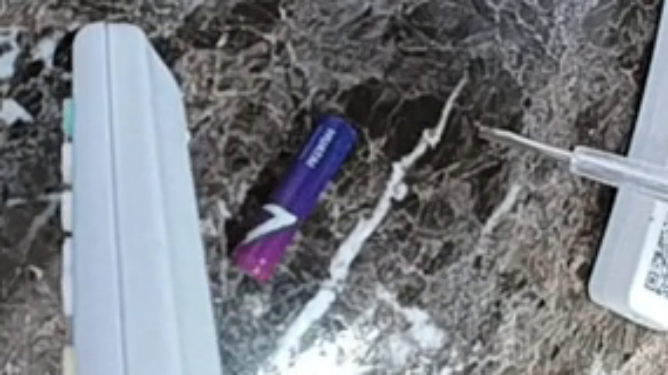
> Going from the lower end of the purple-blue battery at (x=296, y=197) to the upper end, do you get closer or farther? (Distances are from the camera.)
Farther
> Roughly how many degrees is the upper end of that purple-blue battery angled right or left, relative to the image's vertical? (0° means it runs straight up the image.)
33 degrees right
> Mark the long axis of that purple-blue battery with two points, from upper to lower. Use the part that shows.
(x=345, y=120) and (x=245, y=272)
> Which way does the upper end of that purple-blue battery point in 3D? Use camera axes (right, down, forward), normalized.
(0.51, -0.80, 0.32)
